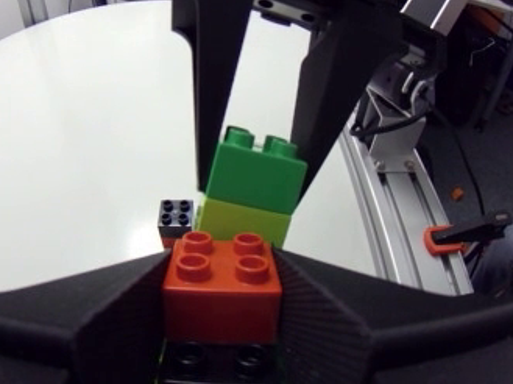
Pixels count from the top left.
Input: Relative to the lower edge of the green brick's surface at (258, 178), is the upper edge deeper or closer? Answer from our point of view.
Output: Closer.
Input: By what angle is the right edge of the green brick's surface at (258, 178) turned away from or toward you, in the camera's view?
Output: Away from me by 8 degrees.
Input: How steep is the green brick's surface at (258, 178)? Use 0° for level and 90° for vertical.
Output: 55 degrees.
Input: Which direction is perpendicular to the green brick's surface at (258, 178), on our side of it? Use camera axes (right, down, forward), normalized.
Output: x=0.13, y=0.27, z=-0.95
